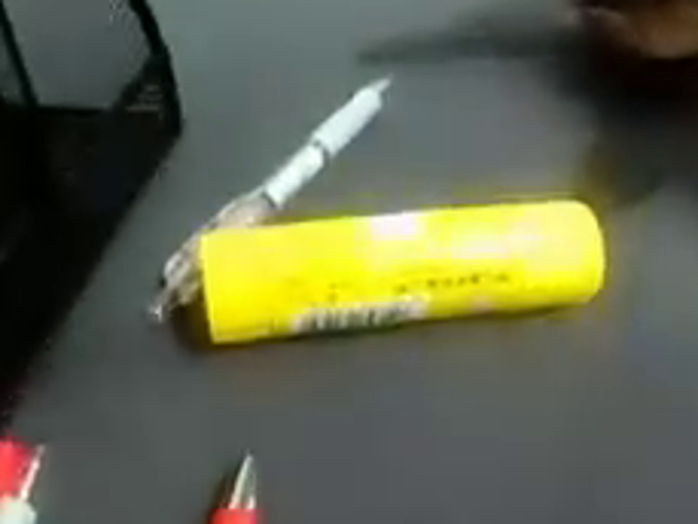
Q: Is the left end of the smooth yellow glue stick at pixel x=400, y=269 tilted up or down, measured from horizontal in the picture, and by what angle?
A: down by 6°
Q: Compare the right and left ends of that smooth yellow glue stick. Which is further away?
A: right
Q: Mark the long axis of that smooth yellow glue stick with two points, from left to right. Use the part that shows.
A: x=196, y=292 and x=603, y=252
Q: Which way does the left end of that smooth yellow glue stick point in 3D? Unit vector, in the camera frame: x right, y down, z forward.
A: [-0.98, 0.11, -0.16]
